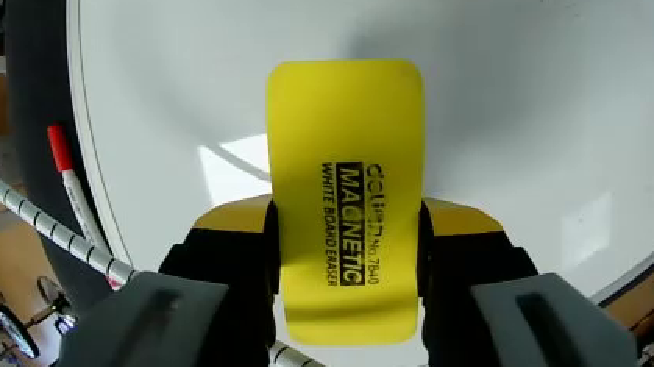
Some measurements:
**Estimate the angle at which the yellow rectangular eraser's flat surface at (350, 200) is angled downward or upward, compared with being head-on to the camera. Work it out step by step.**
Normal (right, down, forward): x=-0.05, y=0.25, z=-0.97
Result: 18 degrees down

